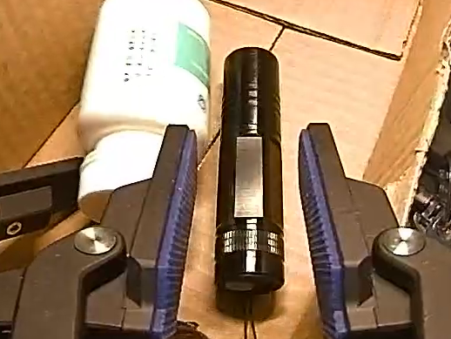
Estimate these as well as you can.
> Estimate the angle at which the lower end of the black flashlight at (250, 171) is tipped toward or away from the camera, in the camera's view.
31 degrees toward
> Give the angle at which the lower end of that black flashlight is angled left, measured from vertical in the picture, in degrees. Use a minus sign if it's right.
2
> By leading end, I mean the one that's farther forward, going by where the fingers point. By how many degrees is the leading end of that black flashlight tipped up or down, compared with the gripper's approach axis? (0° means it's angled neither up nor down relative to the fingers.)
27 degrees up
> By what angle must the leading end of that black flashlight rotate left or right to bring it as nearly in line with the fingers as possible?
Turn it 2 degrees left
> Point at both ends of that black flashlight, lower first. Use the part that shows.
(246, 293) and (253, 48)
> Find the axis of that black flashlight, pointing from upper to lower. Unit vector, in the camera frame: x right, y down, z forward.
[-0.05, 0.87, -0.49]
